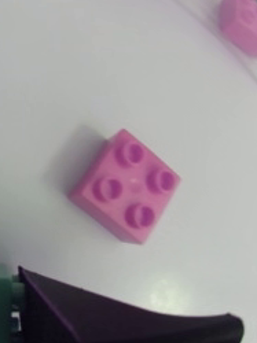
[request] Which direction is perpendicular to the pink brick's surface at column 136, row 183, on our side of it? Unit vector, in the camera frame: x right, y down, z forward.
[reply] [0.37, -0.14, -0.92]
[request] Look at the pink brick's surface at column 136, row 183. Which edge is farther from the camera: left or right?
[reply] right
